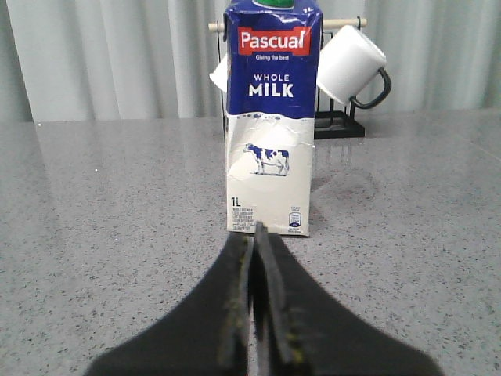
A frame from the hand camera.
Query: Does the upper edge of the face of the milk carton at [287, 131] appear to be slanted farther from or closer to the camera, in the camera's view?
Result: Closer
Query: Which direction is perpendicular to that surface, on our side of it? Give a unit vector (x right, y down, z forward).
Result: (-0.14, 0.38, -0.91)
